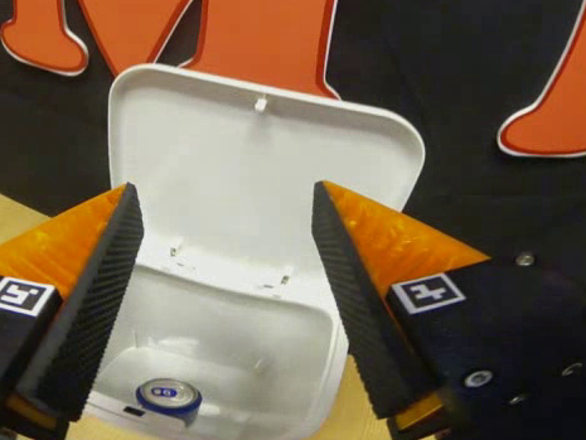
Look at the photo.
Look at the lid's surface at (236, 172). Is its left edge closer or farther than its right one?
Farther
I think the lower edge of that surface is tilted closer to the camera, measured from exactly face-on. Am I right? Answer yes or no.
No
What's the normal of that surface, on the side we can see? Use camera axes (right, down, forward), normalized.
[-0.16, 0.68, -0.71]
